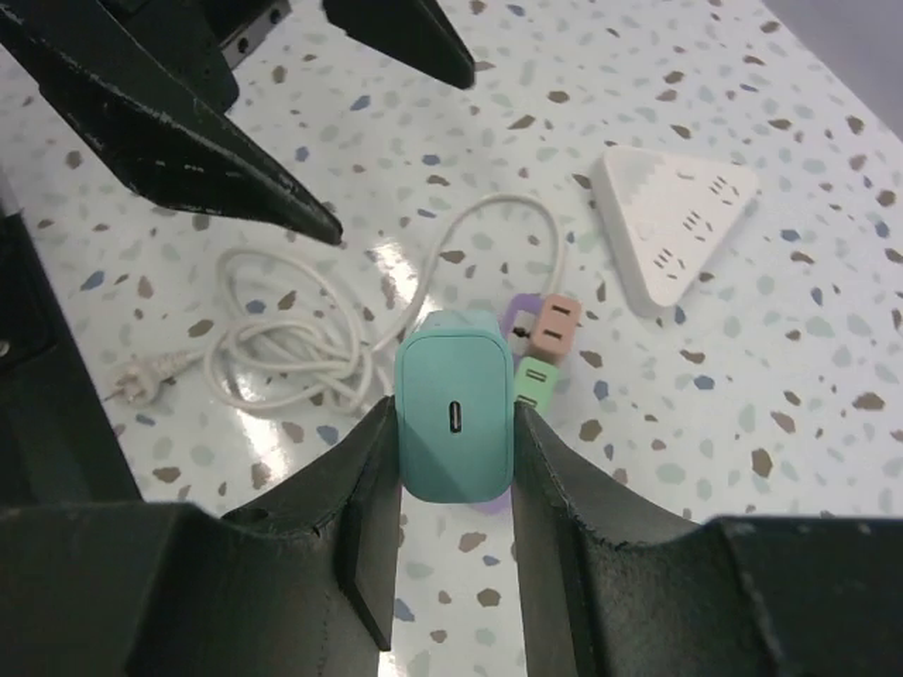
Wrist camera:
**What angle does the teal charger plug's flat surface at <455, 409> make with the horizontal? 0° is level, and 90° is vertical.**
27°

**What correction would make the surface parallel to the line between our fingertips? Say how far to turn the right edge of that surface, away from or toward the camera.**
Turn it 1° away from the camera

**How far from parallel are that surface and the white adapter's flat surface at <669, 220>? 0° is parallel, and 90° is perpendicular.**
23°

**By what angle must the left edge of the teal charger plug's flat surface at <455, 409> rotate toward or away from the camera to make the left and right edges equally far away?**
Turn it 2° toward the camera

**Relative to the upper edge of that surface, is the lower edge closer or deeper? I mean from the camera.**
Deeper

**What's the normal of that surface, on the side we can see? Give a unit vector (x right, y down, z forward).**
(-0.04, 0.16, -0.99)

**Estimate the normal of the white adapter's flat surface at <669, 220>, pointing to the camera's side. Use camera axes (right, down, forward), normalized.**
(0.14, -0.19, -0.97)

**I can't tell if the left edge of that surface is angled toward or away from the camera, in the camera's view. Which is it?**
Toward the camera

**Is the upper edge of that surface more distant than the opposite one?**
Yes

